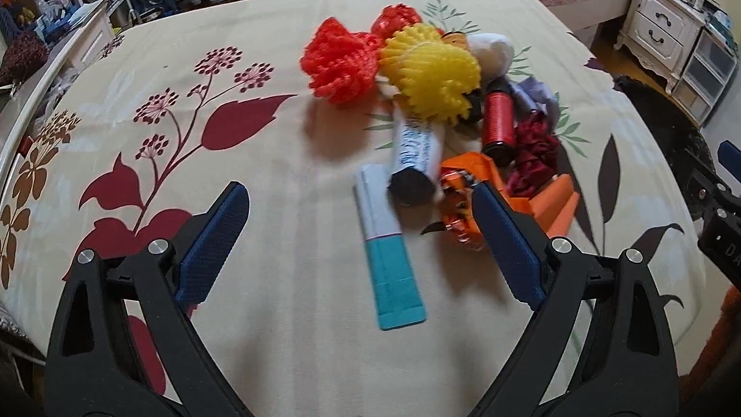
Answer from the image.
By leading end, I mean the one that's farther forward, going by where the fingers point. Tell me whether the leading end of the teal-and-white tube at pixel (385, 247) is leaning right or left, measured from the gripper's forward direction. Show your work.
Ends: upper (364, 166); lower (406, 326)
Axis, lower to upper (right, down, forward): x=-0.23, y=-0.92, z=0.31
Fingers: x=-0.04, y=-0.58, z=0.82
Result: left

